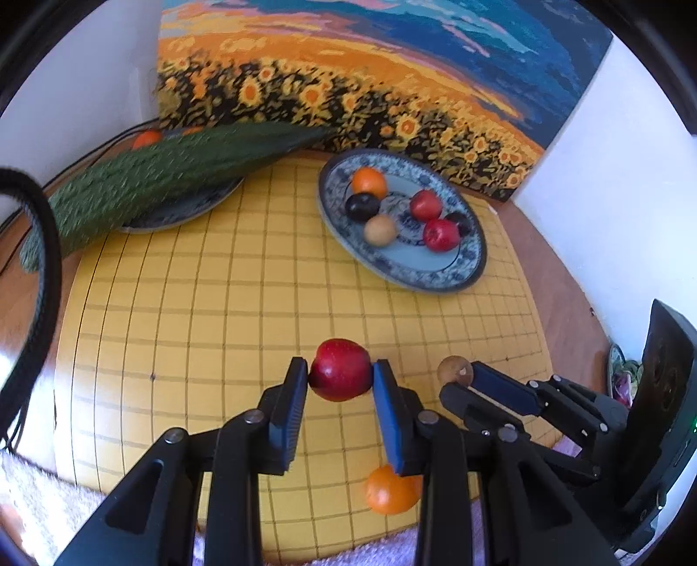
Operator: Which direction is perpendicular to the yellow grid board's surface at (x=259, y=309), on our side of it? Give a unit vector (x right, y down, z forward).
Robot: [0.30, -0.47, -0.83]
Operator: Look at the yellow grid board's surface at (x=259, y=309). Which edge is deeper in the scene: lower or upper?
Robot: The upper edge.
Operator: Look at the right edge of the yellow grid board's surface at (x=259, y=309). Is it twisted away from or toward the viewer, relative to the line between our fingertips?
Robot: Away from the viewer.
